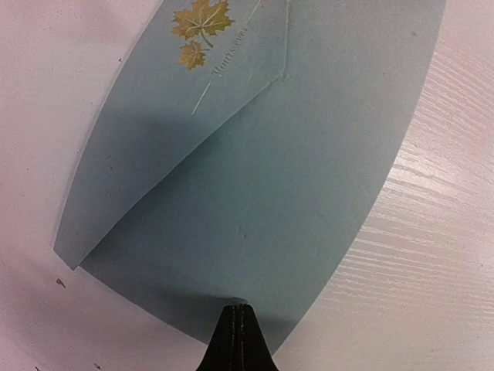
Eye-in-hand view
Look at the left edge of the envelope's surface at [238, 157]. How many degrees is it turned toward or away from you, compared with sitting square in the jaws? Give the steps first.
Normal (right, down, forward): [-0.09, 0.08, -0.99]
Line between the fingertips: [1.00, 0.00, 0.02]
Result: Away from me by 7 deg
